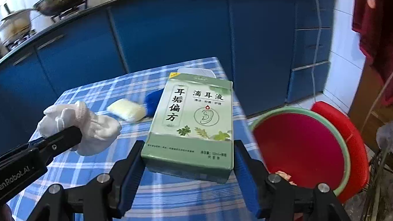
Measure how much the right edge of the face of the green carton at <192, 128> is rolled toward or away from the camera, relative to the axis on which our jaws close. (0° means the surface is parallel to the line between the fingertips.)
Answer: 1 degree toward
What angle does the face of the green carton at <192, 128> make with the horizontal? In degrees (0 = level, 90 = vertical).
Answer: 13 degrees
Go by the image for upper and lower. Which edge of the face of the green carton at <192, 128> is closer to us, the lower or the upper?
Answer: lower
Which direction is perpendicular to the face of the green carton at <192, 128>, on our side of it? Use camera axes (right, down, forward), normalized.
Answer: x=0.03, y=-0.65, z=-0.76
